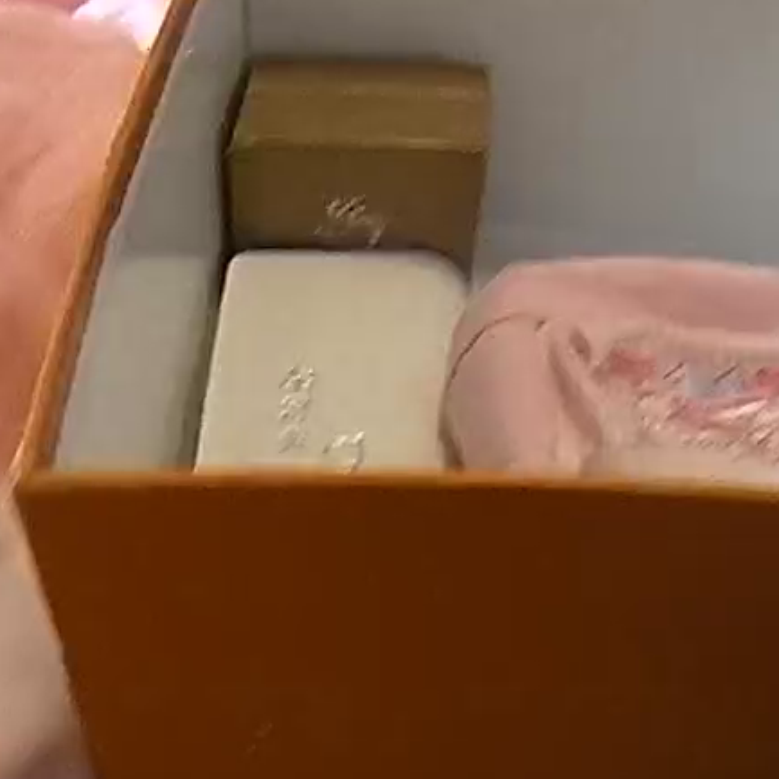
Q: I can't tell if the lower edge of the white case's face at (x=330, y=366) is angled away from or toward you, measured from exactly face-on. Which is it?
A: Toward.
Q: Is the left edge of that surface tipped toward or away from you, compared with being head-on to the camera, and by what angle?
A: Toward by 2 degrees.
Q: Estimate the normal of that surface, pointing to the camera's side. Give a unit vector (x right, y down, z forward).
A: x=0.06, y=-0.73, z=-0.68
